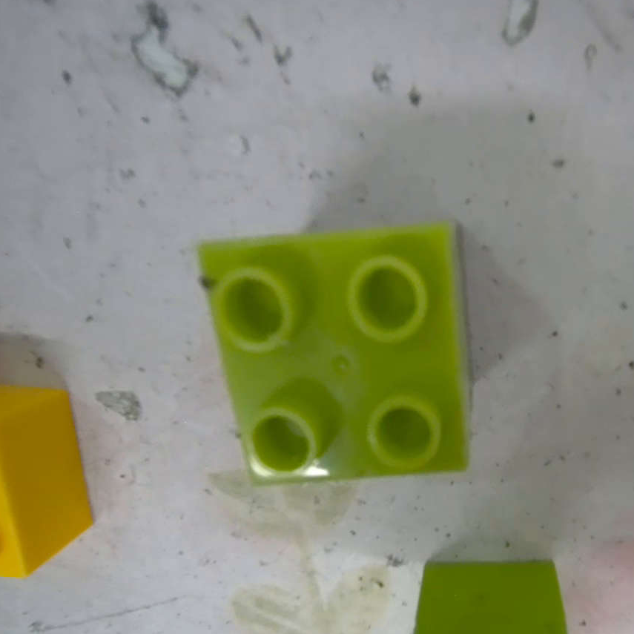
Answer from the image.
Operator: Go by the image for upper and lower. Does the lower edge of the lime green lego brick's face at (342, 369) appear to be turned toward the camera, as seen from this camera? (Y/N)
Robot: N
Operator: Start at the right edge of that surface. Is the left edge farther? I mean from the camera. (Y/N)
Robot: Y
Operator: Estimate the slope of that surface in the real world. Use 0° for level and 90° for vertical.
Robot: 4°
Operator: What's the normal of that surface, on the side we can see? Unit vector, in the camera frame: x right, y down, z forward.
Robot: x=-0.34, y=0.11, z=-0.94
